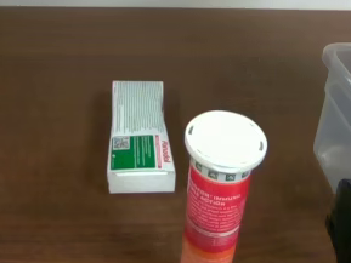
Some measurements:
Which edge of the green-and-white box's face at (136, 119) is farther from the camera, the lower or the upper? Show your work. Normal (right, down, forward): [0.04, -0.75, -0.66]
Result: the upper edge
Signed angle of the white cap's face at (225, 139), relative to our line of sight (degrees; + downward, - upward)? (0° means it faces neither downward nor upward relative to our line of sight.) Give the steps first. Normal (right, down, forward): [0.07, -0.66, -0.75]
Result: -41
